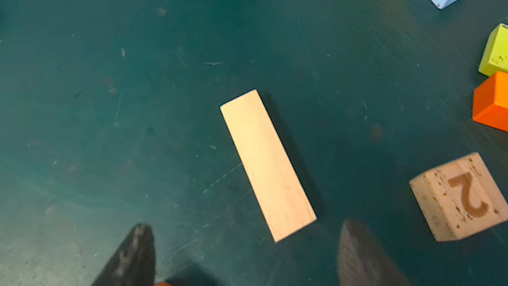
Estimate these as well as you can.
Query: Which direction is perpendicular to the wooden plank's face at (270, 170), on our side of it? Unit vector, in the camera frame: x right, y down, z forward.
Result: [-0.03, -0.25, -0.97]
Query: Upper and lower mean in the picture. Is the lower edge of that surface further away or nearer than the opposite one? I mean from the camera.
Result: Nearer
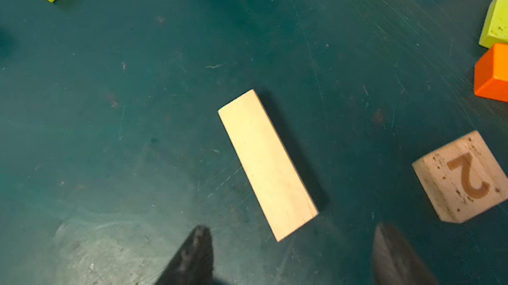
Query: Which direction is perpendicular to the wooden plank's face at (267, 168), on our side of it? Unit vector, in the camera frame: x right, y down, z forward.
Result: [-0.21, -0.18, -0.96]
